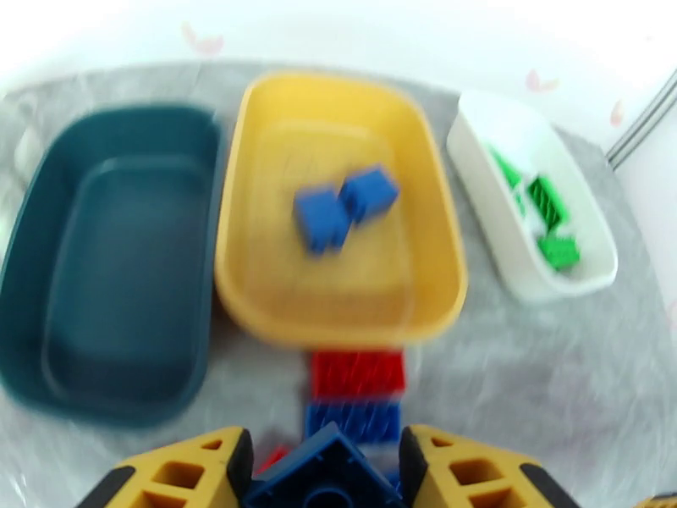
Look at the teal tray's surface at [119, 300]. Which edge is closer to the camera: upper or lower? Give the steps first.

Normal (right, down, forward): [0.23, -0.45, -0.86]
Result: The lower edge

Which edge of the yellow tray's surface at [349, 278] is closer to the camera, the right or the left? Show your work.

Normal (right, down, forward): [0.21, -0.45, -0.87]
Result: The left edge

